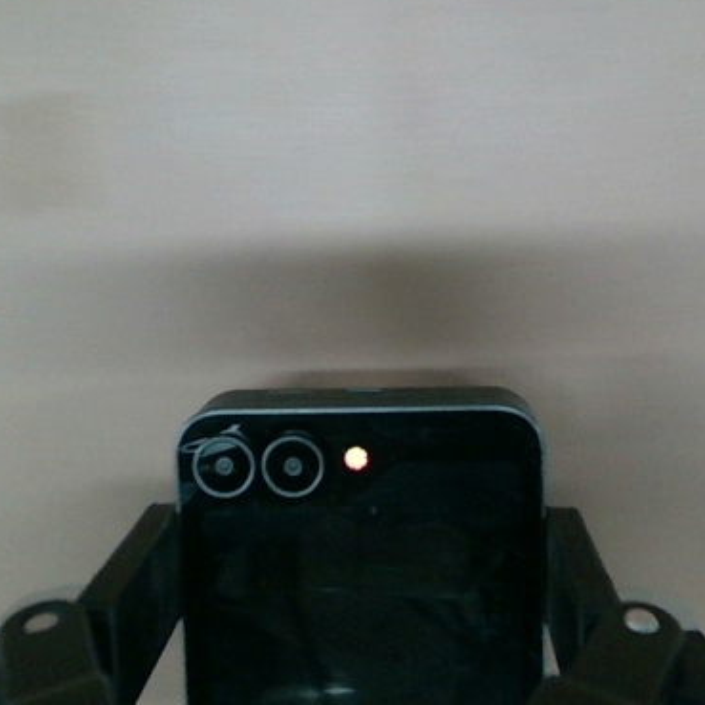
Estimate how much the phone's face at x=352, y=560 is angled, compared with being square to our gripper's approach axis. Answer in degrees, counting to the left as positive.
-1
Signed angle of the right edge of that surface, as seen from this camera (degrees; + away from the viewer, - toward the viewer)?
-3
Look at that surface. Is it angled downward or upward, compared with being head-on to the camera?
down
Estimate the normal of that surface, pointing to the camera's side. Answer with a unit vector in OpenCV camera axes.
(-0.06, 0.19, -0.98)
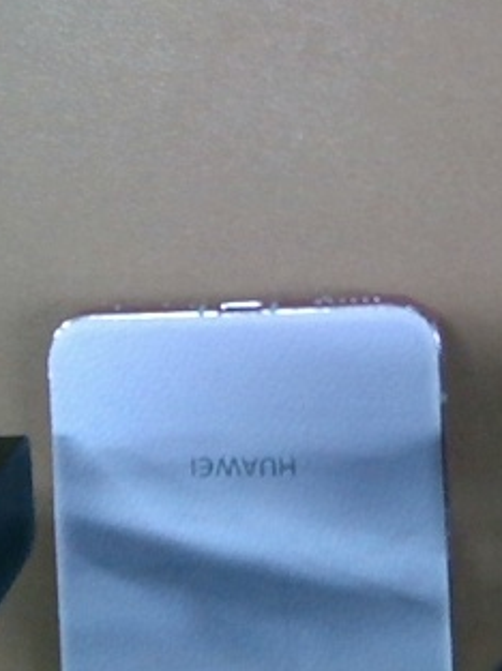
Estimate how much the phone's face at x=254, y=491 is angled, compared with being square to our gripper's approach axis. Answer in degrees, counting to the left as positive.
0
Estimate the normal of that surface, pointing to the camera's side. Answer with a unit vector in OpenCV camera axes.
(-0.10, 0.15, -0.98)
